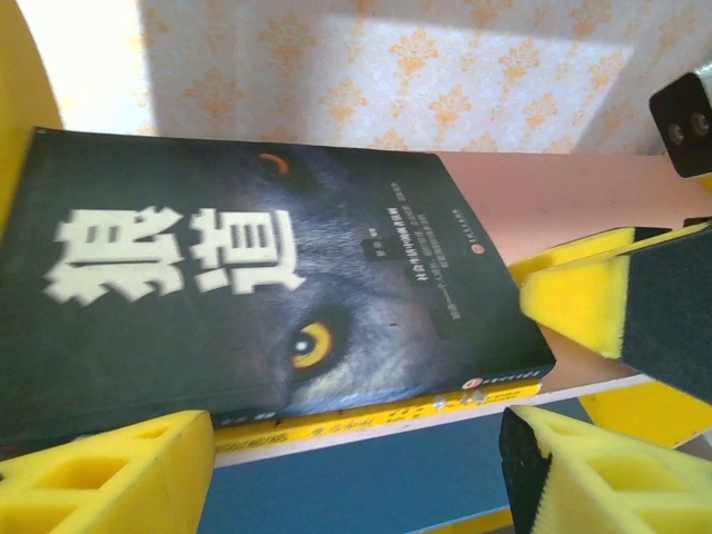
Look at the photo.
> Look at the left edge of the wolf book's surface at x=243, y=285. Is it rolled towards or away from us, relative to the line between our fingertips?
Towards us
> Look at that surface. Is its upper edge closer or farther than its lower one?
Farther
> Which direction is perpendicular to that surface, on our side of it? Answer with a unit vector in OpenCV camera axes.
(0.25, -0.63, -0.73)
